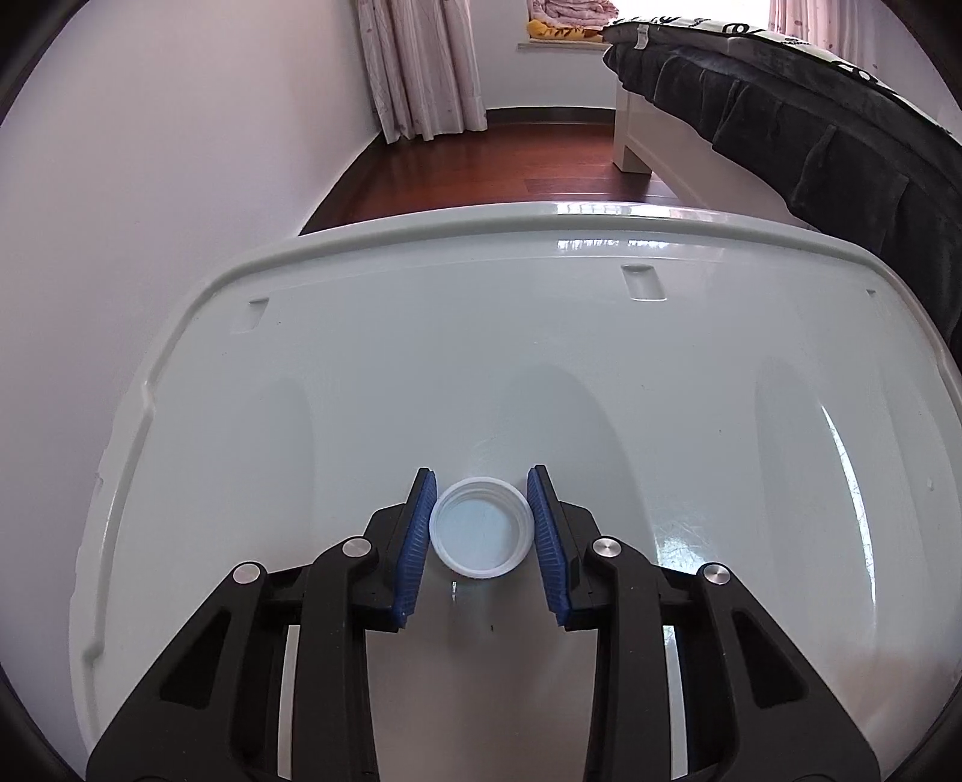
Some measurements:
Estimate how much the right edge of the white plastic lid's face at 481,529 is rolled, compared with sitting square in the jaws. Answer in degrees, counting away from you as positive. -3
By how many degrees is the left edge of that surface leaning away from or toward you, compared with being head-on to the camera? Away by 2 deg.
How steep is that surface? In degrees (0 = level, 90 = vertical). 14 deg.
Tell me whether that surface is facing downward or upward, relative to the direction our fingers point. Up.
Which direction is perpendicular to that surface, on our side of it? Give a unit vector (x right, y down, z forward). (-0.04, -0.36, -0.93)
